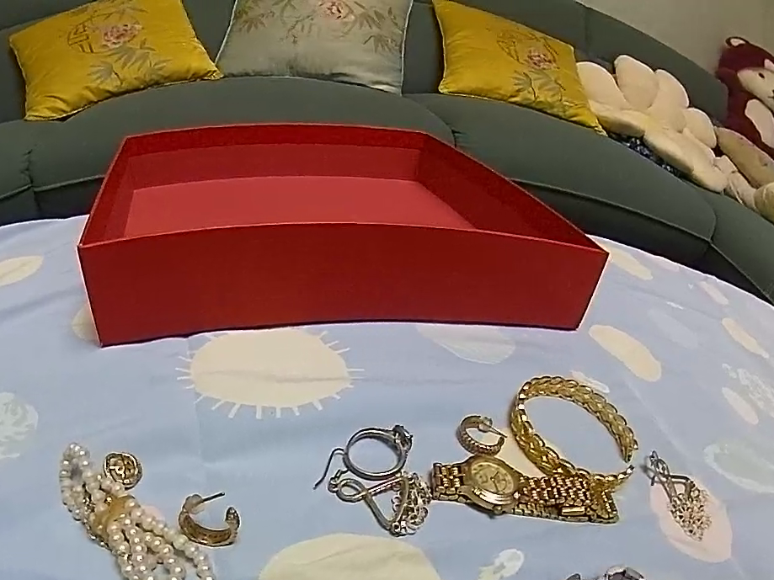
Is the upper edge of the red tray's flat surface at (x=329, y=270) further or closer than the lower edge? Closer
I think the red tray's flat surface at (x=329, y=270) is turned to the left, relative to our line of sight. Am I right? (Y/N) N
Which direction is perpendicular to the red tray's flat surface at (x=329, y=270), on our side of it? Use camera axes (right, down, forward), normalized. x=0.30, y=0.51, z=-0.81
